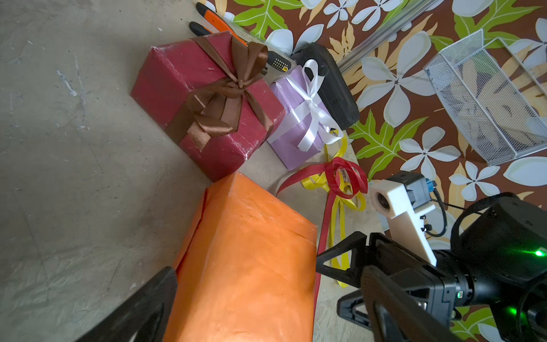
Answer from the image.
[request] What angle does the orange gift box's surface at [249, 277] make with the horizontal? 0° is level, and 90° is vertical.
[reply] 1 degree.
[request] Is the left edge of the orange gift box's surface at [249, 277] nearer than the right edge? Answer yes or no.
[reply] Yes.
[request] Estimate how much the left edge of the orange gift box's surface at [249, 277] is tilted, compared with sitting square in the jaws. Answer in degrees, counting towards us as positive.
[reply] 42
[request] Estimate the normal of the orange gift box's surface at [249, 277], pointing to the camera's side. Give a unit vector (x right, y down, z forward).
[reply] x=0.67, y=-0.36, z=-0.65
